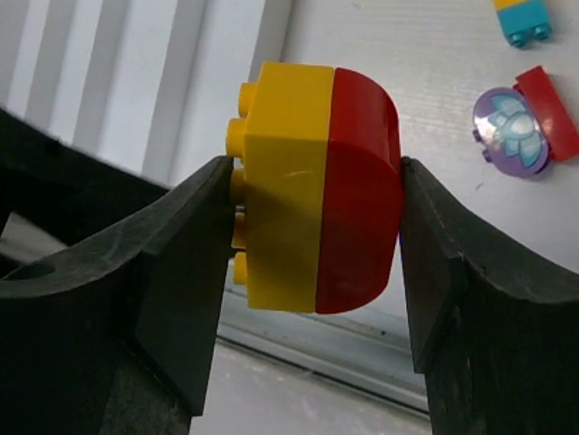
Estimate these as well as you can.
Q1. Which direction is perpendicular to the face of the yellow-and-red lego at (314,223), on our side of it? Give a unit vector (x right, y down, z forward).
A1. (-0.09, 0.68, -0.73)

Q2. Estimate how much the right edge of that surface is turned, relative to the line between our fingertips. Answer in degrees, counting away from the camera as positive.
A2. -1

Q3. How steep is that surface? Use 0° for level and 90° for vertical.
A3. 45°.

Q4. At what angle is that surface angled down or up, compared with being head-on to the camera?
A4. Down by 43°.

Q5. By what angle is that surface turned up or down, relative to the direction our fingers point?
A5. Up by 19°.

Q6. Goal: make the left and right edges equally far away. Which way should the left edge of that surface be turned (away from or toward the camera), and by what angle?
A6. Turn it toward the camera by 4°.

